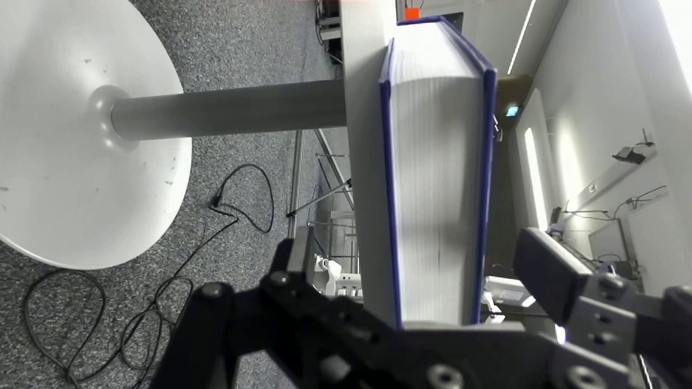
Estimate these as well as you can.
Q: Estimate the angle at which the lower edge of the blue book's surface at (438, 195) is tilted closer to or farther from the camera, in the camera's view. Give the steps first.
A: Normal (right, down, forward): x=-0.23, y=0.47, z=-0.85
Result: 28° farther
